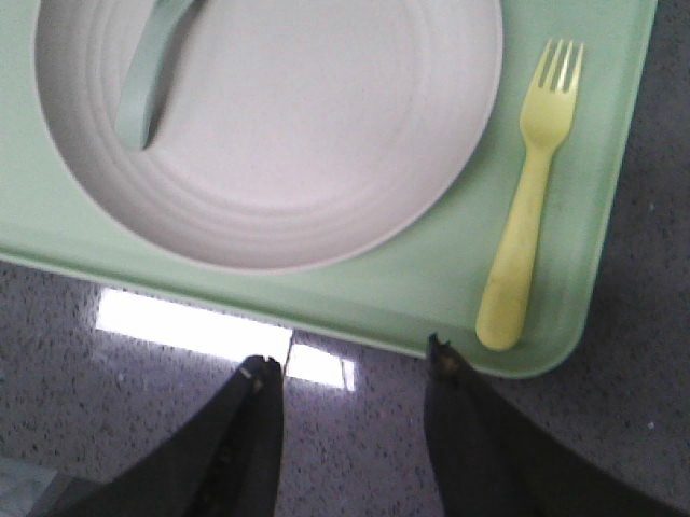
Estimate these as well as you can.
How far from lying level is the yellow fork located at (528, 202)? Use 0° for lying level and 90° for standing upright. 4°.
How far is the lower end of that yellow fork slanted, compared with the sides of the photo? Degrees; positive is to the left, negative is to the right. 13
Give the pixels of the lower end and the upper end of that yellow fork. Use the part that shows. (495, 350) and (564, 40)
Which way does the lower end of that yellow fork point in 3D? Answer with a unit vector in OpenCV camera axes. x=-0.23, y=0.97, z=-0.05
